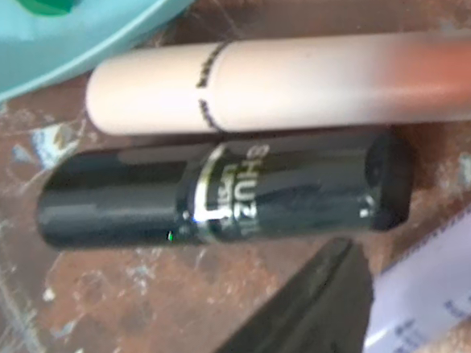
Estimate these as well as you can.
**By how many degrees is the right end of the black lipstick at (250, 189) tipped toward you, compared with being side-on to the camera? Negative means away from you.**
38

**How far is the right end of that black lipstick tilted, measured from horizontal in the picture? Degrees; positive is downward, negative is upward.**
-5

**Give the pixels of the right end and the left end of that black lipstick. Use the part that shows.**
(412, 174) and (35, 210)

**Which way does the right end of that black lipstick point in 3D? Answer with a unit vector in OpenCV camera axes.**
(0.80, 0.00, -0.60)

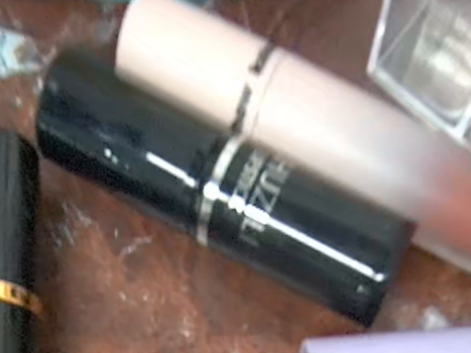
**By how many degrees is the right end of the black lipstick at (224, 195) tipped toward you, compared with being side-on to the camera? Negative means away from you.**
16

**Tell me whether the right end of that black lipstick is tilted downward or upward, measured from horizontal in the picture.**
down

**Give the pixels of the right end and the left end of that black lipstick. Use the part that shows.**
(391, 283) and (38, 97)

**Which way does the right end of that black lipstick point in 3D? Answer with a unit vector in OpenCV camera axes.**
(0.89, 0.39, -0.26)

